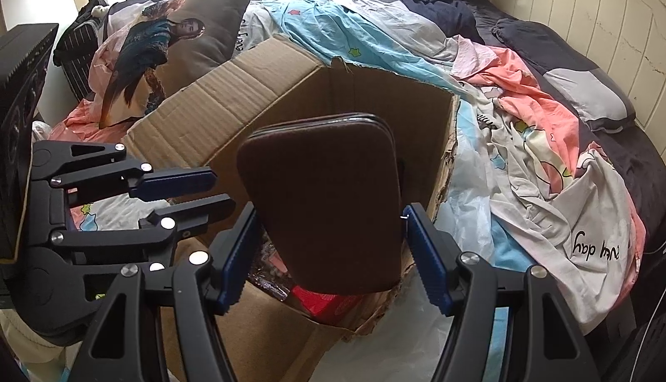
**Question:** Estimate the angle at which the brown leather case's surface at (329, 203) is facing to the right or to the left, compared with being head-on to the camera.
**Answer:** Left by 11°

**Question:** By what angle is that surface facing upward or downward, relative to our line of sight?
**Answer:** Down by 40°

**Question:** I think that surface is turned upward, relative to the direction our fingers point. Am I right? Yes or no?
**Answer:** No

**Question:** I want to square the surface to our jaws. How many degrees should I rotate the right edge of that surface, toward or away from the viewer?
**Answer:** Turn it away from the viewer by 7°

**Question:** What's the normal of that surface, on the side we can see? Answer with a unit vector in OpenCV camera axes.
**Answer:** [-0.13, 0.59, -0.79]

